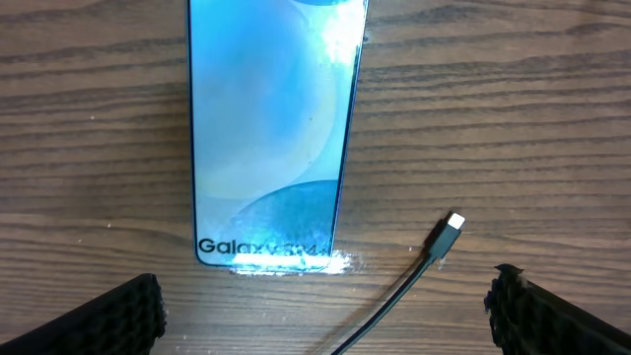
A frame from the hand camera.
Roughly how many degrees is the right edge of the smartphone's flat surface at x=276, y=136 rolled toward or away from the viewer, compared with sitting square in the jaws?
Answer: away by 4 degrees
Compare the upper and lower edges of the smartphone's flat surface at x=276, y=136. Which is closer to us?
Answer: upper
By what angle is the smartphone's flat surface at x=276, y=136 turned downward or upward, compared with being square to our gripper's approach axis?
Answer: up by 4 degrees
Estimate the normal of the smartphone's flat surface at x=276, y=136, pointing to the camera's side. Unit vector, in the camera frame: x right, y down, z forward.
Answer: (0.07, 0.37, -0.93)
